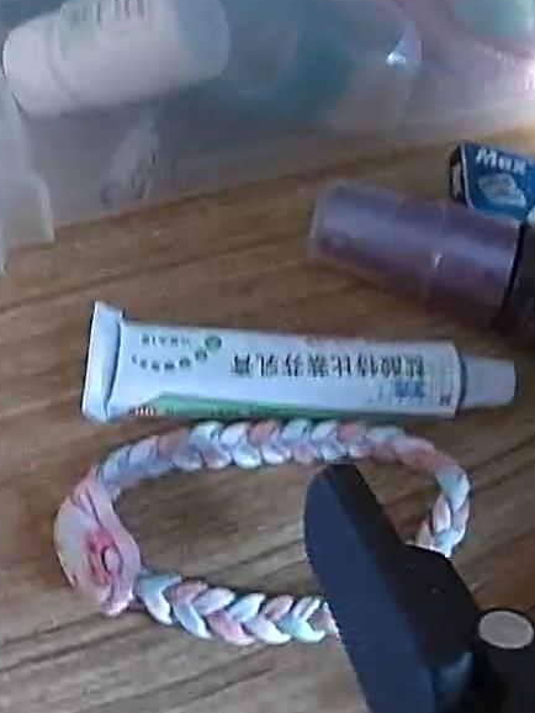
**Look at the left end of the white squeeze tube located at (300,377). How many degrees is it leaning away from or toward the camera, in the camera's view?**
Toward by 7 degrees.

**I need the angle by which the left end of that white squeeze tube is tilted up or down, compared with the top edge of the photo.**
Up by 3 degrees.

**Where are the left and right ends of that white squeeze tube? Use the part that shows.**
(84,364) and (515,386)

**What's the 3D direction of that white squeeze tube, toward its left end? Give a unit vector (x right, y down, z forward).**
(-1.00, -0.06, -0.07)

